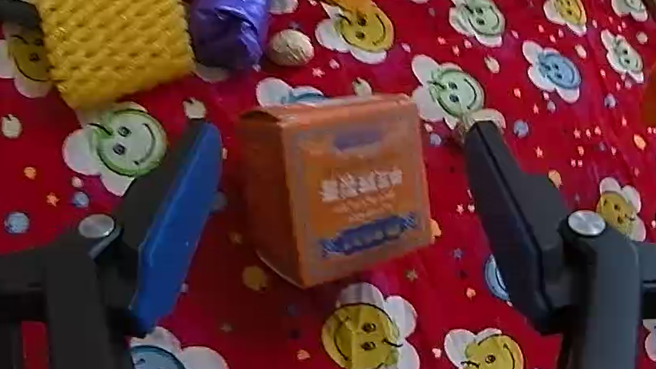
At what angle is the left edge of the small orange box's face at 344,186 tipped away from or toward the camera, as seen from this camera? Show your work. Normal (right, down, forward): x=0.44, y=0.16, z=-0.88
Result: 29° toward the camera
